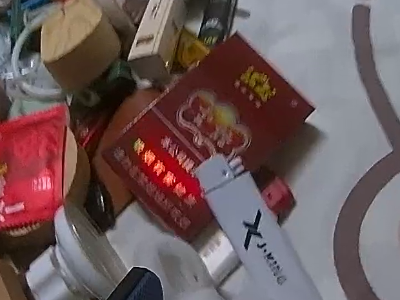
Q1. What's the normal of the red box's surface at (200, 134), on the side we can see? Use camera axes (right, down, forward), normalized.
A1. x=0.03, y=-0.22, z=-0.98

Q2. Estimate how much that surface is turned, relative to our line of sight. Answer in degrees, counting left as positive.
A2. -2

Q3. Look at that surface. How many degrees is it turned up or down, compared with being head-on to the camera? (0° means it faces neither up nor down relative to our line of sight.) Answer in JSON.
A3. {"direction": "up", "degrees": 15}

